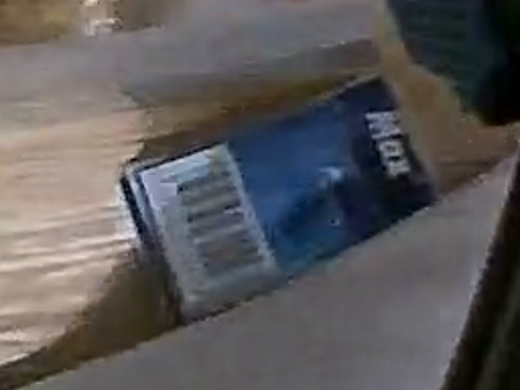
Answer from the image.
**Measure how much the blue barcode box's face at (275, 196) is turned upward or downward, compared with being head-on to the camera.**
up by 8°

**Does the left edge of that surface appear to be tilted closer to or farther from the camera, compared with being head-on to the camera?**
closer

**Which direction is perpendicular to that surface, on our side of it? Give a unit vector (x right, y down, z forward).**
x=0.35, y=-0.12, z=-0.93

